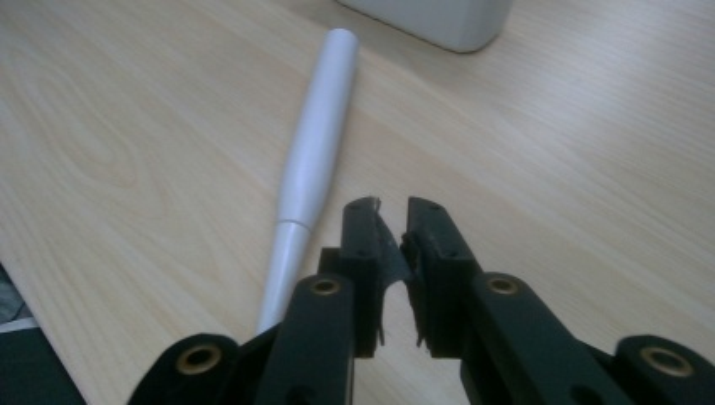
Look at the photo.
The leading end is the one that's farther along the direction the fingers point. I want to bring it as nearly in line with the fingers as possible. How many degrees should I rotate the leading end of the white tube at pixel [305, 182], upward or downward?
Turn it down by 41 degrees.
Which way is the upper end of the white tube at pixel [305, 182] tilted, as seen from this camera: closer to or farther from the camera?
Farther.
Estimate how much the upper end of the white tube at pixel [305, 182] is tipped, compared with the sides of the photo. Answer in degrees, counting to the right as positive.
14
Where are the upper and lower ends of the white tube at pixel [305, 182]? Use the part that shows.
[342, 29] and [269, 333]
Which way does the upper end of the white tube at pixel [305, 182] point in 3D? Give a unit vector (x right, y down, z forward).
x=0.12, y=-0.85, z=0.52
